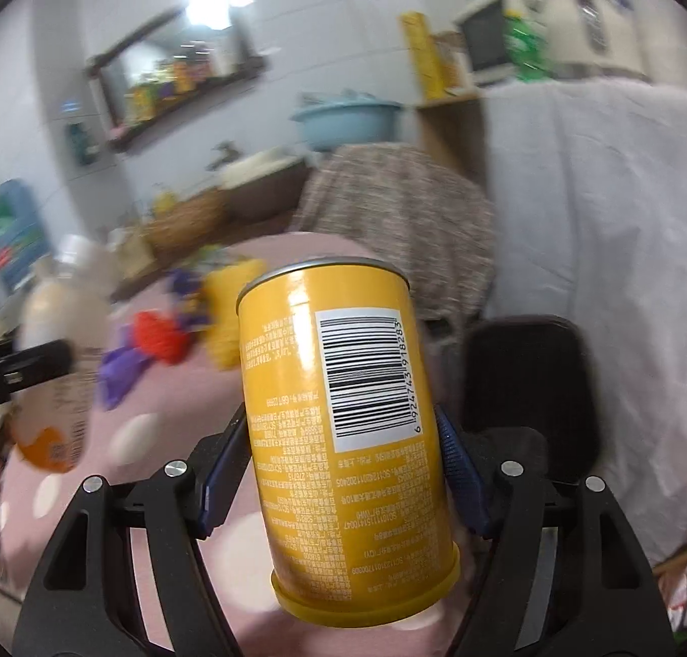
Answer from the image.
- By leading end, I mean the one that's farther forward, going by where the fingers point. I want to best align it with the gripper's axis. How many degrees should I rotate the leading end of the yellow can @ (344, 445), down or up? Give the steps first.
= Ends: upper (312, 260); lower (381, 623)
Axis, lower to upper (right, down, forward): [-0.18, -0.94, 0.28]
Fingers: [0.00, -0.26, 0.96]
Result: Turn it down by 58 degrees
